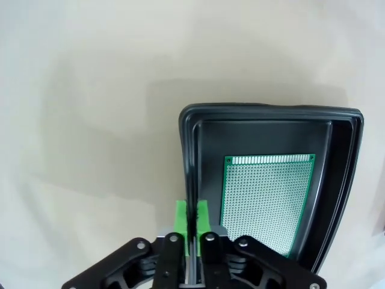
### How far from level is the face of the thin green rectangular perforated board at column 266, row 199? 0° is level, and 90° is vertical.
1 degree

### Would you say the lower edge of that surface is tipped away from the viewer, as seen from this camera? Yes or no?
yes

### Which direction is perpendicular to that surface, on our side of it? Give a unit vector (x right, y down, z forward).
[0.06, 0.28, -0.96]

